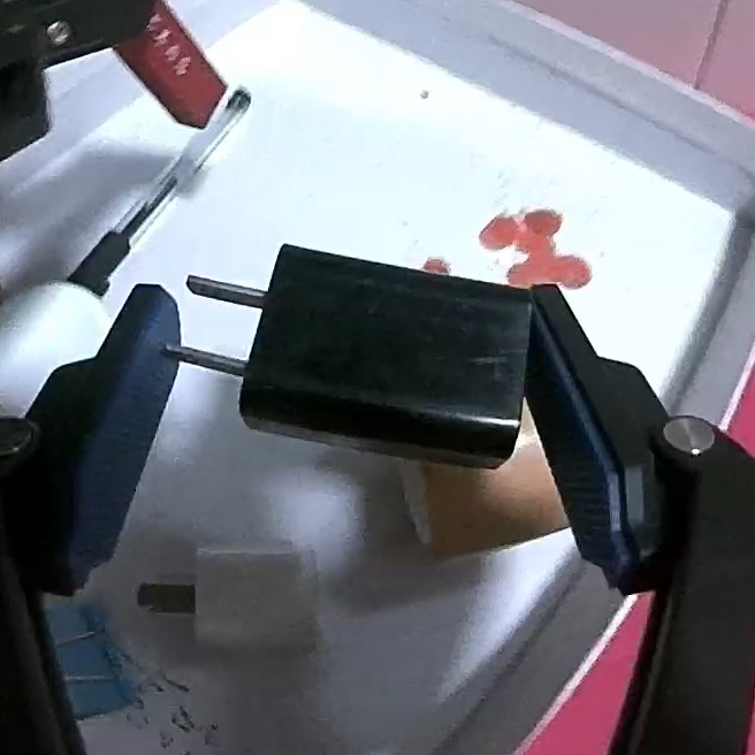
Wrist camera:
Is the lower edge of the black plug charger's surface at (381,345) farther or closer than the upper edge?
Closer.
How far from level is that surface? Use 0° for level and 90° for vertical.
9°.
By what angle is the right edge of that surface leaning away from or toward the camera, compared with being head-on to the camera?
Away from the camera by 3°.
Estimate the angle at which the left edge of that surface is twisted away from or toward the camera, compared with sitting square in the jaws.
0°.
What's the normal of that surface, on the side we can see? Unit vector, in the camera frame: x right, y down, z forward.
x=0.05, y=-0.28, z=-0.96
